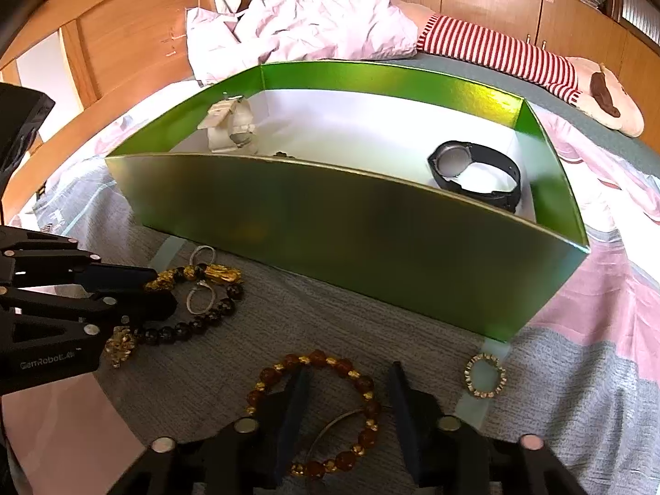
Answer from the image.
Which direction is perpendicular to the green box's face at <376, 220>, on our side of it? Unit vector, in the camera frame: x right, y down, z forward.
[-0.40, 0.69, -0.60]
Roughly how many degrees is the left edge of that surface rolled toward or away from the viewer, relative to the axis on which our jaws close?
Away by 22 degrees
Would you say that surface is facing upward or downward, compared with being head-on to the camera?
Down
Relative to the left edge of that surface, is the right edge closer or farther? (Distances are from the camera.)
Closer
